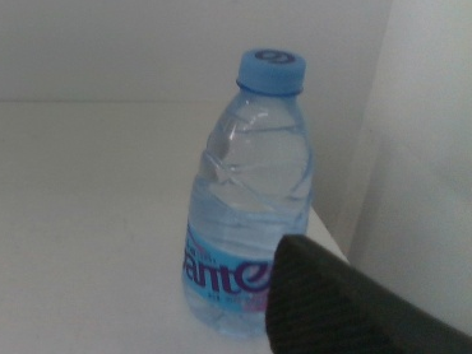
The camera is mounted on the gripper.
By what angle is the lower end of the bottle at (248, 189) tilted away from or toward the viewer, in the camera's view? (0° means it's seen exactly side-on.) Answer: away by 24°
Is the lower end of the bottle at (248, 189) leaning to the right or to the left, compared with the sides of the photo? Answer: left
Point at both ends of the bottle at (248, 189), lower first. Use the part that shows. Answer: (216, 332) and (280, 50)
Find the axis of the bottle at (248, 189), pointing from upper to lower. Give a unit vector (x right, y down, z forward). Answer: x=-0.20, y=0.91, z=0.37
